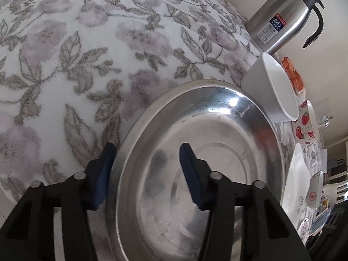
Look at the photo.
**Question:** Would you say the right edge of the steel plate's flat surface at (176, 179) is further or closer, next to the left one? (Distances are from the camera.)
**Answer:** further

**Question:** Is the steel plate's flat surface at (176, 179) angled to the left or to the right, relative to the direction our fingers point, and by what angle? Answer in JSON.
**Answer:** {"direction": "right", "degrees": 20}

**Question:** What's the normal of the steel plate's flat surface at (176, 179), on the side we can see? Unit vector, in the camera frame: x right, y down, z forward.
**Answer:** (0.45, -0.23, -0.87)

